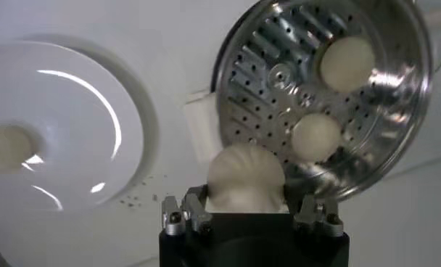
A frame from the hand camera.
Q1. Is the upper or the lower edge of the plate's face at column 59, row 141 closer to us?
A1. Upper

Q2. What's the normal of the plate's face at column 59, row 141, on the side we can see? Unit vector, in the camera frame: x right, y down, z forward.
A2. [0.10, 0.30, -0.95]

